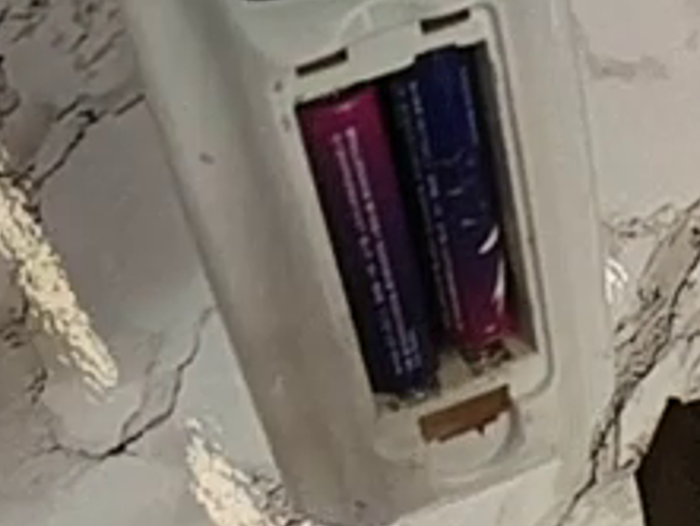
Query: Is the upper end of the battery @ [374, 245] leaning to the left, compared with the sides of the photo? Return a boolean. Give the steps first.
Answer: Ends: upper [335, 94]; lower [413, 396]
Result: true
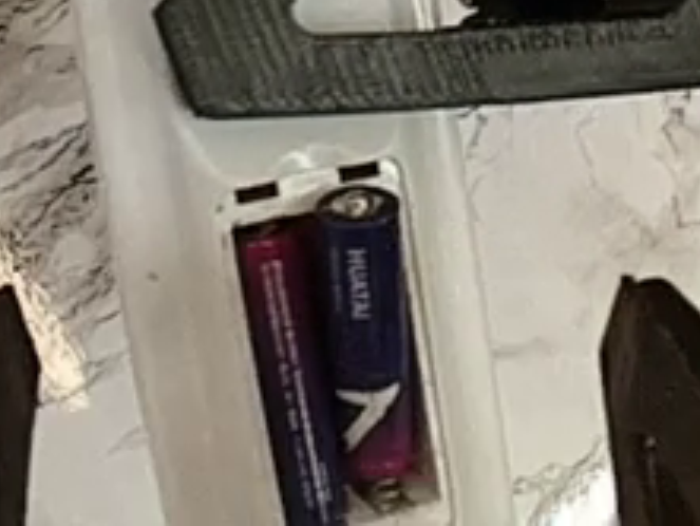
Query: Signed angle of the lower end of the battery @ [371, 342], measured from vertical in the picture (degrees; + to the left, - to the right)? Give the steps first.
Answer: Ends: lower [385, 499]; upper [357, 185]
Result: -5
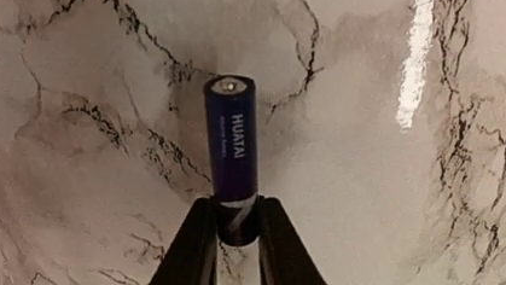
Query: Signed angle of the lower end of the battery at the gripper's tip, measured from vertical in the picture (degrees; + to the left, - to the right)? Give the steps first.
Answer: Ends: lower [241, 245]; upper [228, 75]
Result: -4
